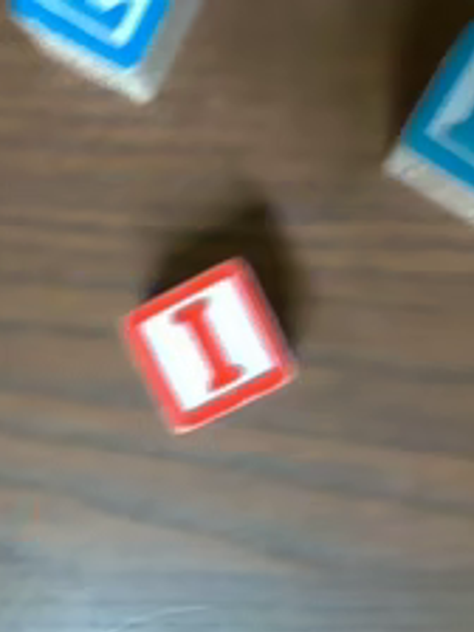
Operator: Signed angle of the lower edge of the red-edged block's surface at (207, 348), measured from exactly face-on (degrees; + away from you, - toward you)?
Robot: 2
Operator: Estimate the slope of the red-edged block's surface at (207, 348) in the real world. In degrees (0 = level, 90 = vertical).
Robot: 0 degrees
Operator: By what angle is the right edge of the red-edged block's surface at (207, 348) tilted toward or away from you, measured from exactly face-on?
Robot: toward by 4 degrees
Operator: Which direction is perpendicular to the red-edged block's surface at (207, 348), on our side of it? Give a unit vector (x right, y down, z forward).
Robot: (-0.04, 0.00, -1.00)
